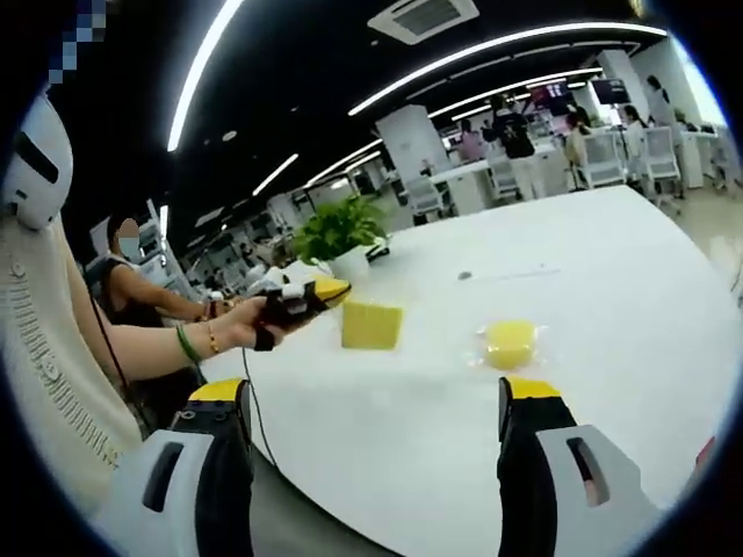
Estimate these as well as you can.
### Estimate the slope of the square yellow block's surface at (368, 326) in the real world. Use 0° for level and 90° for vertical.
74 deg.

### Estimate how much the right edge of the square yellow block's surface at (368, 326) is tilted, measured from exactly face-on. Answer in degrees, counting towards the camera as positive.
0

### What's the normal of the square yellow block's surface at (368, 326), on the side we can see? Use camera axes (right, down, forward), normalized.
x=0.01, y=0.07, z=-1.00

